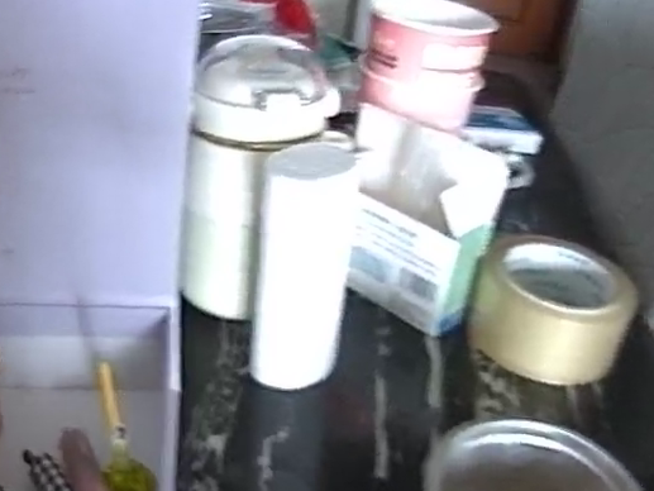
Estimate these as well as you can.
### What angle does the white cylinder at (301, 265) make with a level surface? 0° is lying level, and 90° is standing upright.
88°

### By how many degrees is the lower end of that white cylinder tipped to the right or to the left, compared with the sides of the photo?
left by 5°

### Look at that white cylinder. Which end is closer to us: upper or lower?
upper

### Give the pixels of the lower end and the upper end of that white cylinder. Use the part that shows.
(291, 390) and (313, 140)

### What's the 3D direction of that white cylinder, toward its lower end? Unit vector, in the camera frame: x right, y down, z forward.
[-0.09, 0.86, 0.50]

